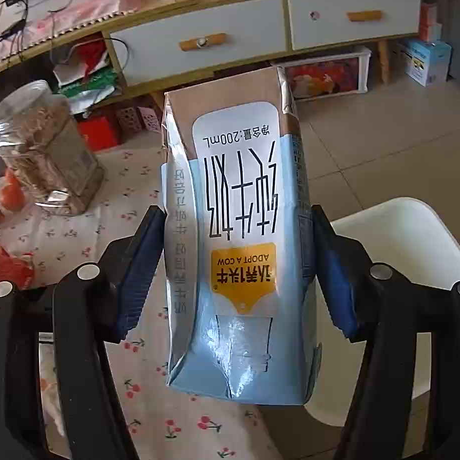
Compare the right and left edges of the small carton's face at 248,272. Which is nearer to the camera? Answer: the right edge
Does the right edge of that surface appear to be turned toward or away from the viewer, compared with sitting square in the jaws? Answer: toward the viewer
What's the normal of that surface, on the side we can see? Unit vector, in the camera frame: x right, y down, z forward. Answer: [-0.41, -0.12, -0.90]
